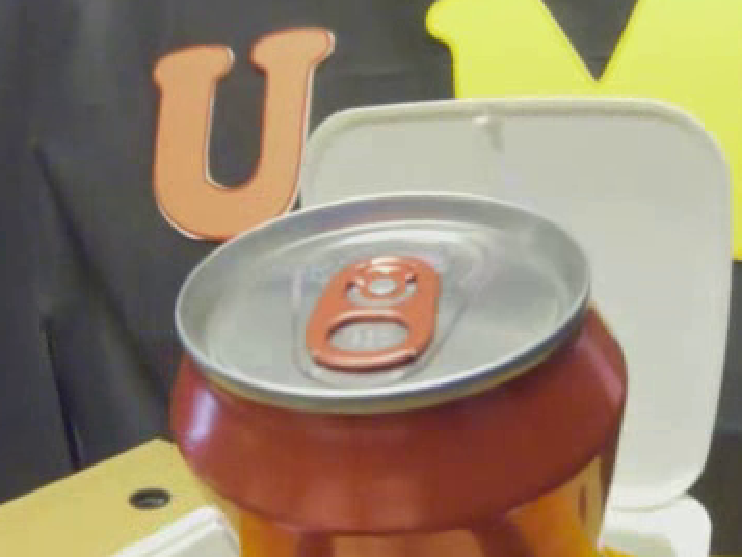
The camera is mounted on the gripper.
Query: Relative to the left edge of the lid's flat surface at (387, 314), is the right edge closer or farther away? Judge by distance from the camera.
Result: Closer.
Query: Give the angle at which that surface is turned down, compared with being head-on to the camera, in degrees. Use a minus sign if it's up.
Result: -52
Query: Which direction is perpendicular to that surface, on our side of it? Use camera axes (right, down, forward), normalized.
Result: [-0.16, -0.82, -0.55]
